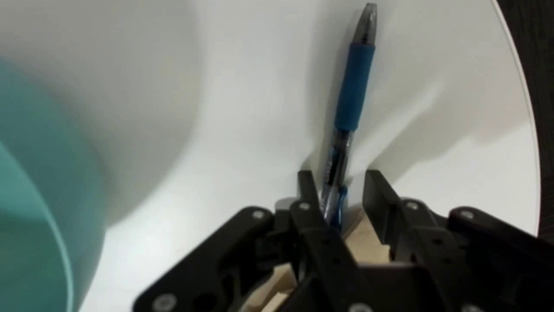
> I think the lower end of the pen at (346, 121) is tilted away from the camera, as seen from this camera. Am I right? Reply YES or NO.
YES
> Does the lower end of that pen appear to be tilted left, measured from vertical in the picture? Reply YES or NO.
YES
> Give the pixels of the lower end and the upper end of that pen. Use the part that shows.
(324, 227) and (370, 3)
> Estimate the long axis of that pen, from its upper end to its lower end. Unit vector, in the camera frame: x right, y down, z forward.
(-0.10, 0.90, 0.42)
